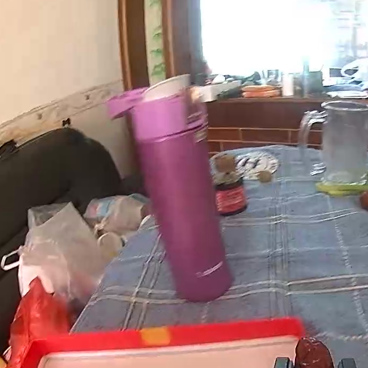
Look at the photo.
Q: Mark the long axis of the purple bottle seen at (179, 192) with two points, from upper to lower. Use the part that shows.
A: (162, 82) and (206, 301)
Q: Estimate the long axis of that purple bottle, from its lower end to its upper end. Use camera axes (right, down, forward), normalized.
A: x=-0.19, y=-0.91, z=-0.36
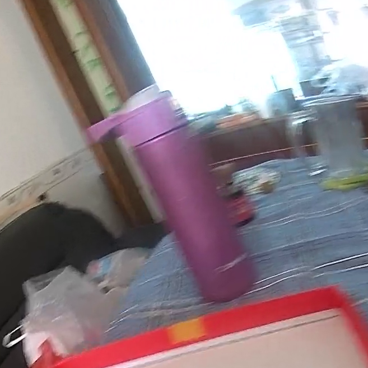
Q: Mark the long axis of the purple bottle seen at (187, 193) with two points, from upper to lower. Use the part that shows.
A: (139, 92) and (233, 298)
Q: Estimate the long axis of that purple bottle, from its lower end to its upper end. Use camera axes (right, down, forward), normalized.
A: x=-0.40, y=-0.90, z=-0.20
